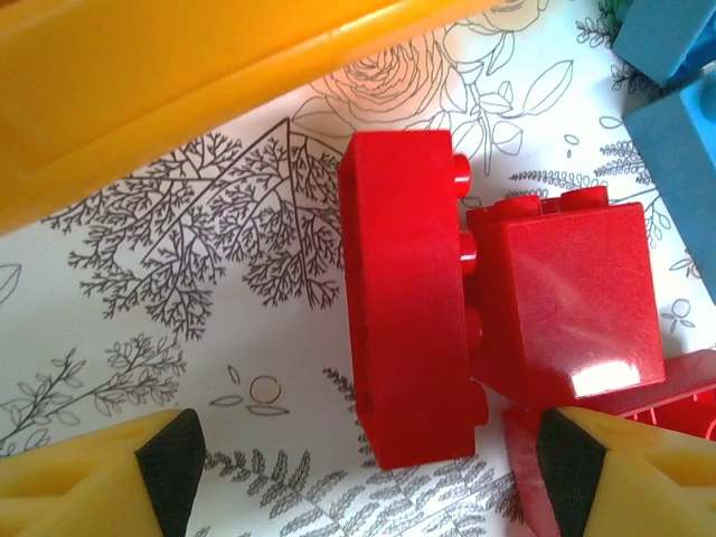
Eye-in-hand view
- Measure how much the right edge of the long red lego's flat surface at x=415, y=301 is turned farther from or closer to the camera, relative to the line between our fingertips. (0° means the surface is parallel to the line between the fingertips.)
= farther by 8°
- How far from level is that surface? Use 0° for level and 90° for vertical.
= 1°
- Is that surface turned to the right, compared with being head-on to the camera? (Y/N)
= Y
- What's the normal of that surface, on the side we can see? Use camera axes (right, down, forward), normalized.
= x=0.13, y=0.00, z=-0.99
